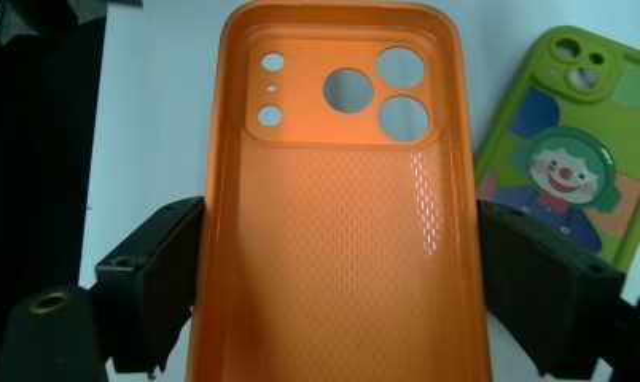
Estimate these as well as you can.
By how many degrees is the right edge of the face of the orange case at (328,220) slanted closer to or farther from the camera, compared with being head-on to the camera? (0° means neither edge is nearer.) Farther from the camera by 4 deg.
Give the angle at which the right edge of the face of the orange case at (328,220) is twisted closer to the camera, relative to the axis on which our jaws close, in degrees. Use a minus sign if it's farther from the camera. 1
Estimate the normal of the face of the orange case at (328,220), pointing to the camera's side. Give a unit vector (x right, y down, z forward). (0.04, -0.22, -0.97)
